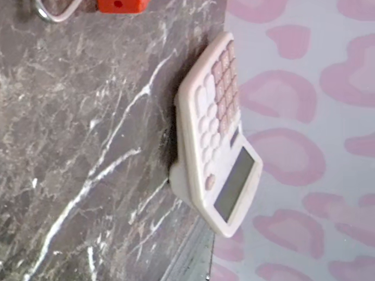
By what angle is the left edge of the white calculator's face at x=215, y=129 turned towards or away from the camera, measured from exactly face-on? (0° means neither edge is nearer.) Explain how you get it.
Normal (right, down, forward): [0.95, 0.09, -0.29]
Result: 75° towards the camera
